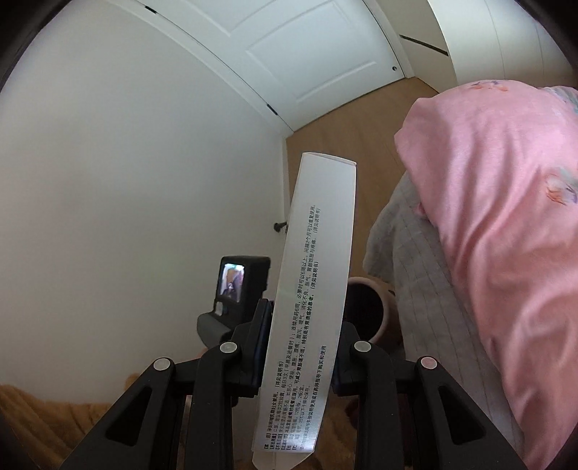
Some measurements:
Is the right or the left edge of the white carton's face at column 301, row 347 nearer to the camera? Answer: The left edge.
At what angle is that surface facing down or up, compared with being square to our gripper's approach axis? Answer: Up by 31 degrees.
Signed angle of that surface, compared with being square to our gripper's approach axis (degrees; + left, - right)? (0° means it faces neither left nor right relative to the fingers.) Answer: -7
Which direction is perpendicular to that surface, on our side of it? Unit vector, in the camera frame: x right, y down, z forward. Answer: [0.10, -0.33, -0.94]
